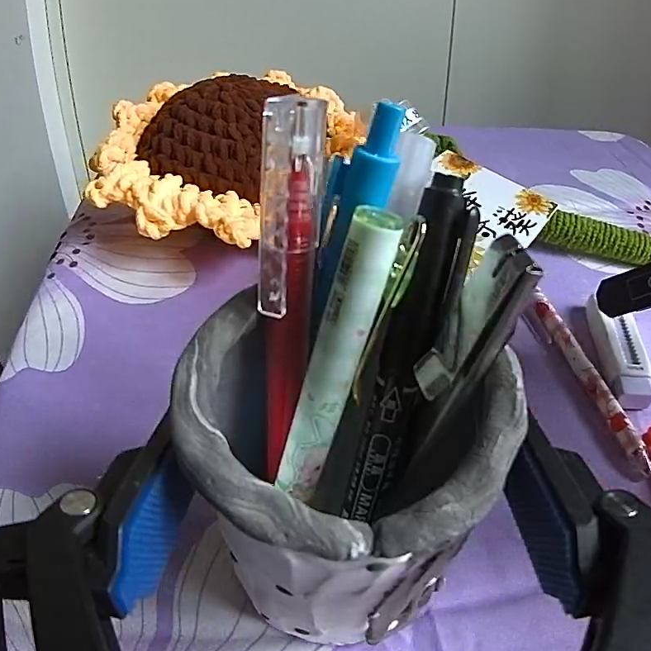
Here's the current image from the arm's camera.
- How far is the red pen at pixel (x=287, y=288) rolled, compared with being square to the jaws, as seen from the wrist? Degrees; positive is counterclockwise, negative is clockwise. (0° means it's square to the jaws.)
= -5
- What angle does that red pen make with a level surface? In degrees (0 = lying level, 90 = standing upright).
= 69 degrees
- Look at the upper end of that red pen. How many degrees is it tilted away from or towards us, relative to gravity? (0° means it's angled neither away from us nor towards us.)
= Away from us by 20 degrees
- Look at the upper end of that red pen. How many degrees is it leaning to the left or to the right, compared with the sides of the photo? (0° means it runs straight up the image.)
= To the right by 3 degrees
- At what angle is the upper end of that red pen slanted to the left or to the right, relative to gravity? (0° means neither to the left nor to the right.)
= To the right by 7 degrees
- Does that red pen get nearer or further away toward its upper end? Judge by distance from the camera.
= Nearer
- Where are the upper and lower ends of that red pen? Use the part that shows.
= (x=302, y=95) and (x=279, y=482)
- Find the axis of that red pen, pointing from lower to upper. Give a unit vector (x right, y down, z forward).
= x=0.08, y=-0.93, z=-0.37
